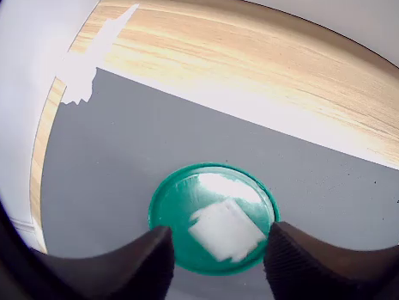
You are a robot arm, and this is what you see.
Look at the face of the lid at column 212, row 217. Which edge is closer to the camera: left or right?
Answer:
the right edge
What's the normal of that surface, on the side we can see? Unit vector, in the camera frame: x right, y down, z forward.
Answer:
x=-0.20, y=-0.13, z=-0.97
